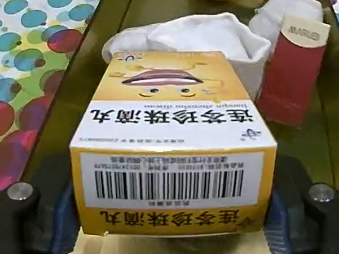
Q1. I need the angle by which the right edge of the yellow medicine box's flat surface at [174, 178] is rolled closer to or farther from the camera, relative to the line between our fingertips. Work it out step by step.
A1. Normal (right, down, forward): x=0.02, y=0.33, z=-0.94
Line between the fingertips: x=1.00, y=0.00, z=0.01
Result: 0 degrees.

